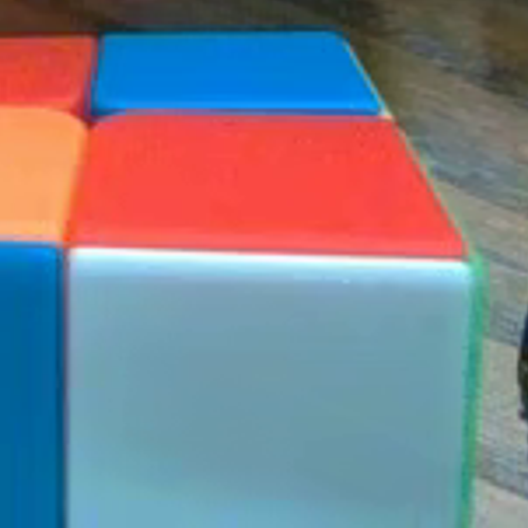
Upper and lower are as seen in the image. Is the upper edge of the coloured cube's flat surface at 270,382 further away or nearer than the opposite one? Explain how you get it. Normal (right, down, forward): [0.05, 0.41, -0.91]
Result: nearer
